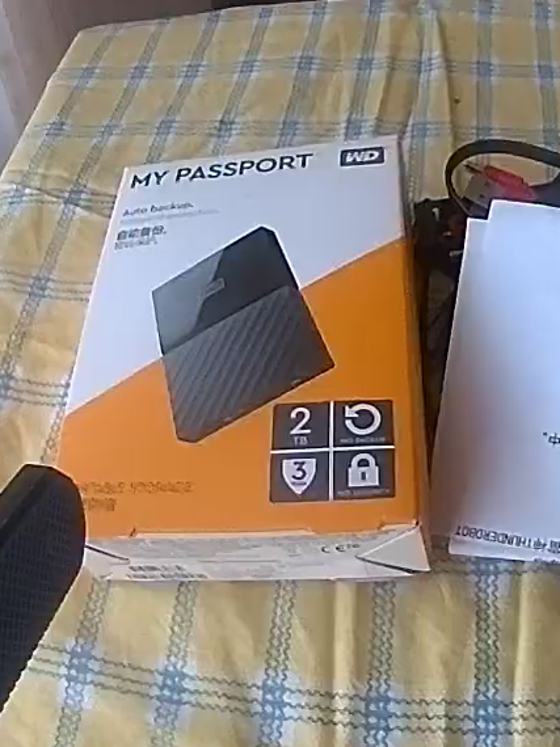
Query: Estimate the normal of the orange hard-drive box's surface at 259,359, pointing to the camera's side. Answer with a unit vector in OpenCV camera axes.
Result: (-0.20, -0.54, -0.82)
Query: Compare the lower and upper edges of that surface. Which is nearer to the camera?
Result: The lower edge.
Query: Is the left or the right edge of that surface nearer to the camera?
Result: The right edge.
